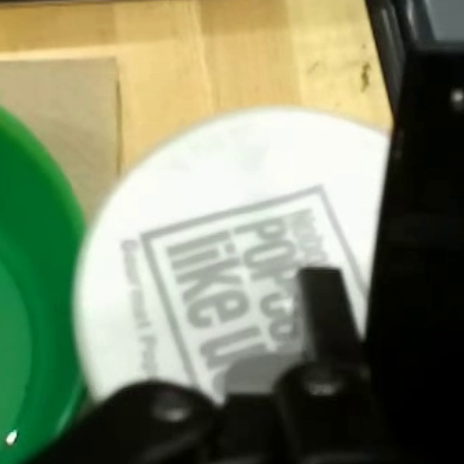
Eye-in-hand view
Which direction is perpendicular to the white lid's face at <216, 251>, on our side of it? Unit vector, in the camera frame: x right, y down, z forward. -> x=0.12, y=-0.34, z=-0.93
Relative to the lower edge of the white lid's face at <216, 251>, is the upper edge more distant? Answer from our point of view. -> yes
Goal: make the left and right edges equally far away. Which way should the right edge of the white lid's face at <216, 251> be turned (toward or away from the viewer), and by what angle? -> turn it 6 deg toward the viewer
